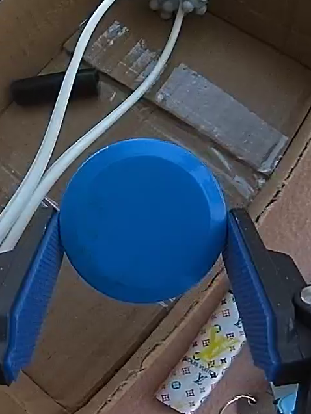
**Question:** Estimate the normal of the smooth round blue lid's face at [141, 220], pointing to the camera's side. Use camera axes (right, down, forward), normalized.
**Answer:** x=0.01, y=0.07, z=-1.00

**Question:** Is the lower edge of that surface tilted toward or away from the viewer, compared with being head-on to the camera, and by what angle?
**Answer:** away from the viewer by 6°

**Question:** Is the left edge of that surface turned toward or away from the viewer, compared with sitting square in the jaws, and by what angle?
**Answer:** away from the viewer by 2°

